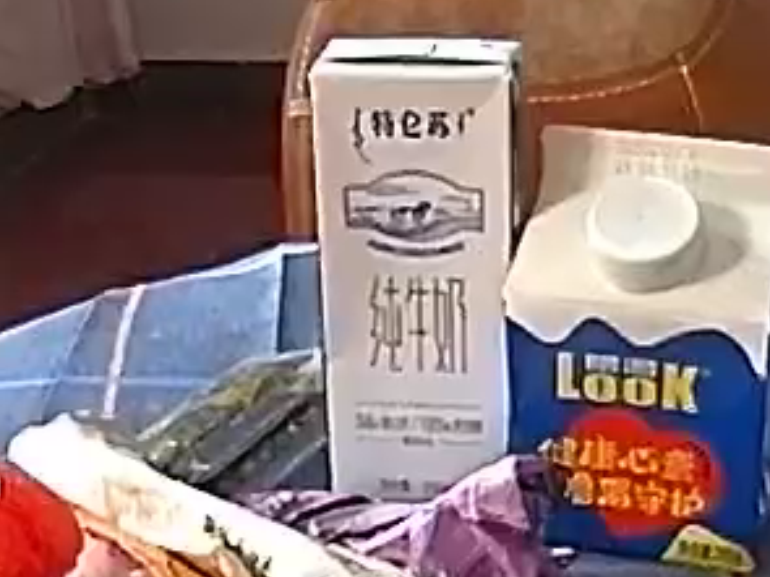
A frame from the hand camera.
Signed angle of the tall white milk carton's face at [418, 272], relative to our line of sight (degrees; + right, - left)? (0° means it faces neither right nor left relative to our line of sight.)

-8

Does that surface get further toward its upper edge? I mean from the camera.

No

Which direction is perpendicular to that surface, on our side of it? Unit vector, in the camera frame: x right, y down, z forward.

[-0.15, 0.37, -0.92]

